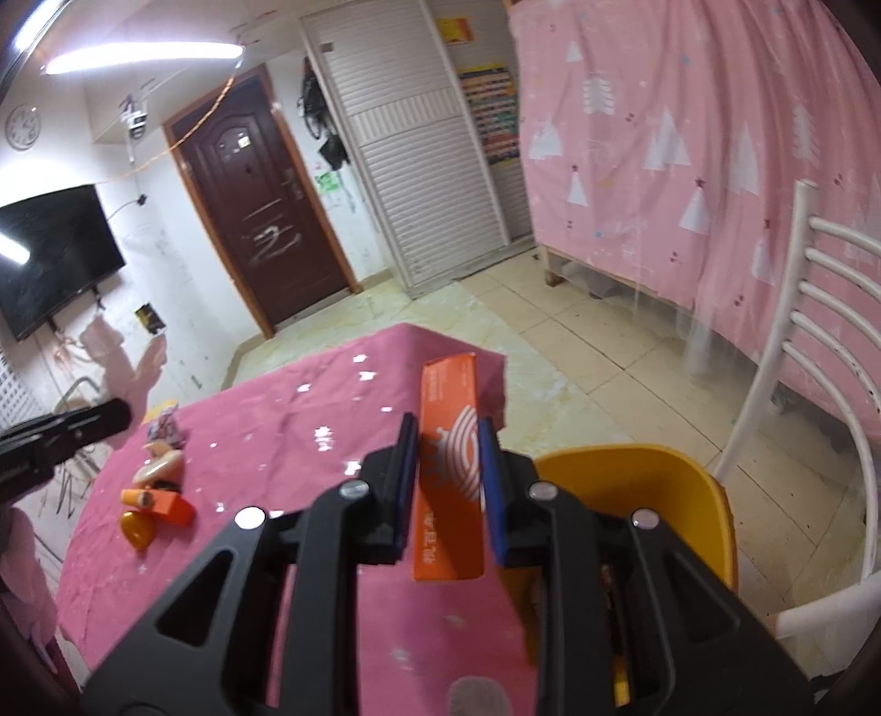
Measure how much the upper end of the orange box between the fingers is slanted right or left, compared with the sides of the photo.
0°.

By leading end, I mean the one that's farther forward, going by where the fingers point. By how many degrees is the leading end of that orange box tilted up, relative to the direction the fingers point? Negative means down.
36

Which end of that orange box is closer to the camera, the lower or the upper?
The lower end.

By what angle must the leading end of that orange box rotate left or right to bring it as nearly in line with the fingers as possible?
0°.

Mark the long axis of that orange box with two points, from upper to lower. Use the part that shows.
column 447, row 353 and column 447, row 582

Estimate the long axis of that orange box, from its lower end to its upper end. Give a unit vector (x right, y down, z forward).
(0.01, -0.79, 0.61)

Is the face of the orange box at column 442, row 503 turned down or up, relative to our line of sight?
Up.

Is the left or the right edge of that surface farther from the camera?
The left edge.

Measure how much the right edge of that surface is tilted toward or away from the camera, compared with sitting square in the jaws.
Toward the camera by 14°.

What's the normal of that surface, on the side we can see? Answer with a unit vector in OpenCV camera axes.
(-0.24, -0.58, -0.78)

